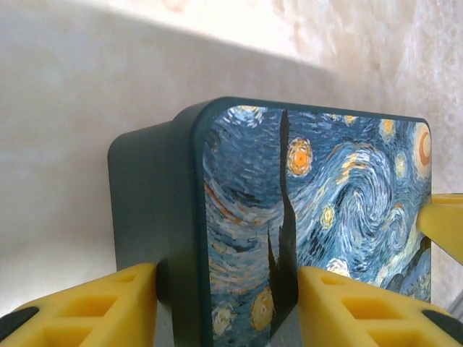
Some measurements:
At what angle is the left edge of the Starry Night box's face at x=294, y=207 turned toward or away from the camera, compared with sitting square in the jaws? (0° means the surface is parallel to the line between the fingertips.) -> 40 deg toward
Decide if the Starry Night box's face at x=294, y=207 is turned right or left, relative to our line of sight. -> right
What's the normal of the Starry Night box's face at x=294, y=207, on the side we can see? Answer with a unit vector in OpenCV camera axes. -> [0.64, 0.01, -0.76]
